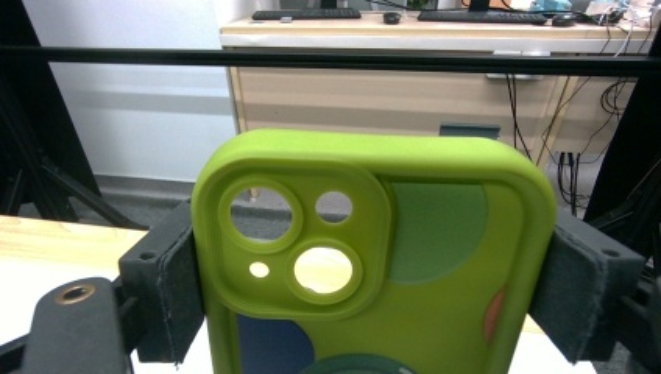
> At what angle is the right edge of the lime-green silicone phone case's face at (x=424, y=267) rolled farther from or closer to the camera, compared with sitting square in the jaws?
0°
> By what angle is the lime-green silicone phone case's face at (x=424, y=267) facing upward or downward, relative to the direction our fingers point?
4° downward
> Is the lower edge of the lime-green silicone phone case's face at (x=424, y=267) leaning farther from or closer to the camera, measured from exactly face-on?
Farther from the camera
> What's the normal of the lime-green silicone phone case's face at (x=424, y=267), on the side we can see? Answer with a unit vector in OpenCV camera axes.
[0.00, 0.37, -0.93]
